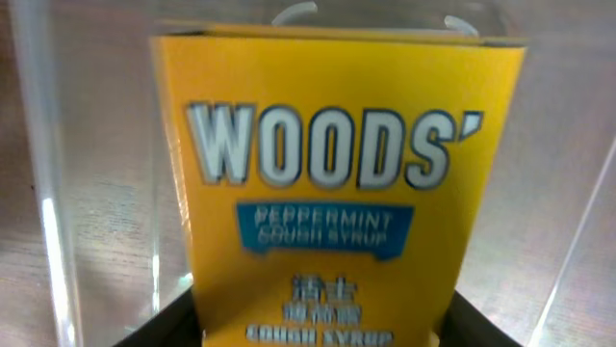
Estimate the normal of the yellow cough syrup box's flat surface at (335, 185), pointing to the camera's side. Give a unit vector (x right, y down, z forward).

[-0.02, 0.30, -0.95]

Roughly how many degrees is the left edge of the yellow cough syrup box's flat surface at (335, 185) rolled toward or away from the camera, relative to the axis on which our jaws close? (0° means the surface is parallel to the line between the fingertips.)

1° away from the camera

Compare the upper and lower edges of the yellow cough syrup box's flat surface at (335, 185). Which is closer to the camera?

the upper edge

